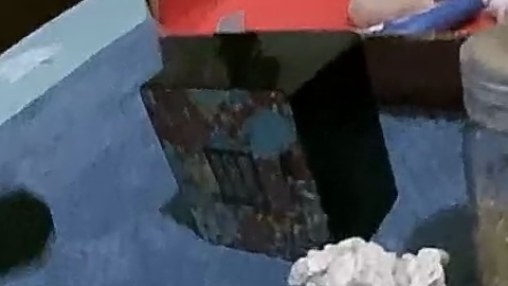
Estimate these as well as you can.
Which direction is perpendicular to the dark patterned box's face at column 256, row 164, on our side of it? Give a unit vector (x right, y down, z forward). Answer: (-0.59, 0.53, -0.61)
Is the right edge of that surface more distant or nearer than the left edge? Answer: nearer
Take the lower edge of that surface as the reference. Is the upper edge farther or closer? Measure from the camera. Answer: closer
